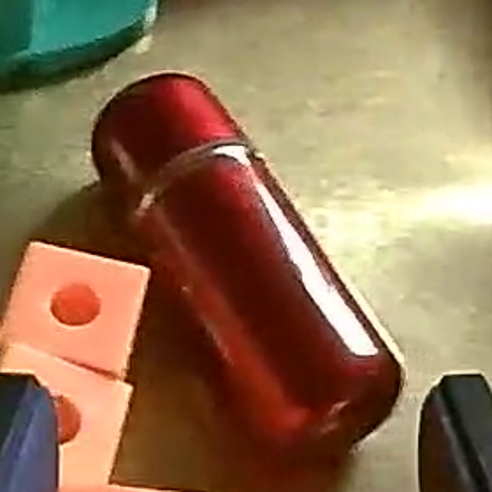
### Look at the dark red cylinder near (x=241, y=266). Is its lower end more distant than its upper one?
No.

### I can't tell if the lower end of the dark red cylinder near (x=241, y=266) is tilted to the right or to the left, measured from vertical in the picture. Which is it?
To the right.

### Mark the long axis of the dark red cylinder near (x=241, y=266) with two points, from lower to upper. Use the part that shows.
(x=348, y=449) and (x=136, y=82)

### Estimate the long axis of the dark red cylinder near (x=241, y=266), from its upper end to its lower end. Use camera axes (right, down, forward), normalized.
x=0.46, y=0.79, z=-0.39

